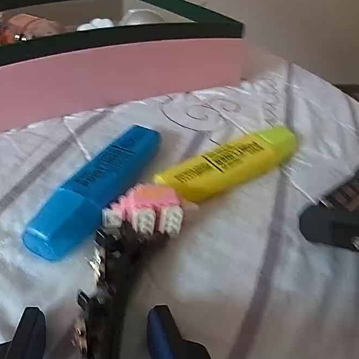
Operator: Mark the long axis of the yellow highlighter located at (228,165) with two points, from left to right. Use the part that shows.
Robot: (159,194) and (296,138)
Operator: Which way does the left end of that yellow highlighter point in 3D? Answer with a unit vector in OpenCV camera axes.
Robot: x=-0.80, y=0.32, z=-0.51
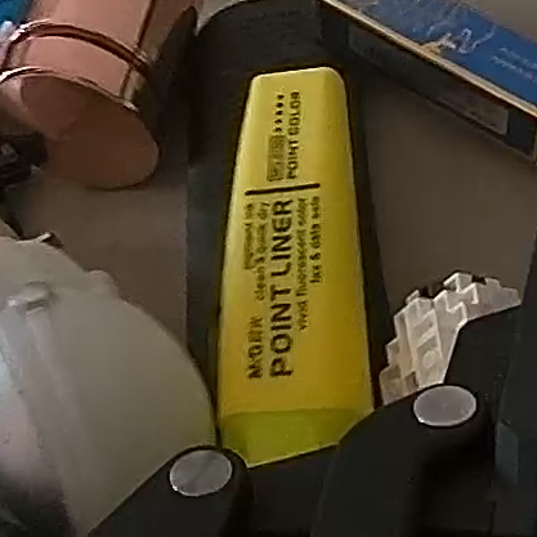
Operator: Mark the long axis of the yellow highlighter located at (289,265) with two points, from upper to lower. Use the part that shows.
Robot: (291,65) and (301,465)
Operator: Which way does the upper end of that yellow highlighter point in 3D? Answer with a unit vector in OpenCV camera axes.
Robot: x=0.01, y=-0.87, z=0.49
